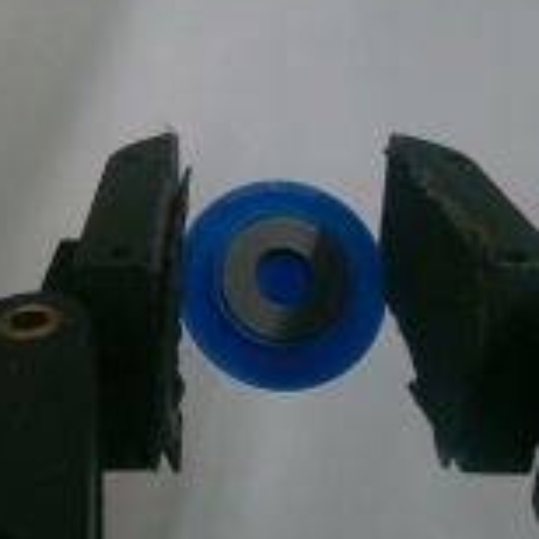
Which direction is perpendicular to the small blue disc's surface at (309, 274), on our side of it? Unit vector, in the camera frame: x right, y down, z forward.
x=0.11, y=-0.16, z=-0.98
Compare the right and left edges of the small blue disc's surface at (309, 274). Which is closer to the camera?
The left edge
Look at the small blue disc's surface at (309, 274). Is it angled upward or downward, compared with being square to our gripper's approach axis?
Upward
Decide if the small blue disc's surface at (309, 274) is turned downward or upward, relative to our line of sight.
Upward
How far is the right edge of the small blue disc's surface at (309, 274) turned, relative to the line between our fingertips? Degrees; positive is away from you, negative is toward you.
3
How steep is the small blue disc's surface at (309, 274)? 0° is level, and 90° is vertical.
14°
